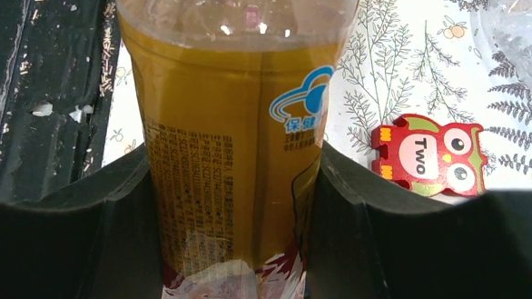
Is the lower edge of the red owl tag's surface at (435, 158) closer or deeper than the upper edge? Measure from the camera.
Closer
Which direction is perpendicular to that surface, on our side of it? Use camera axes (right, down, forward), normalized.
[0.01, -0.15, -0.99]
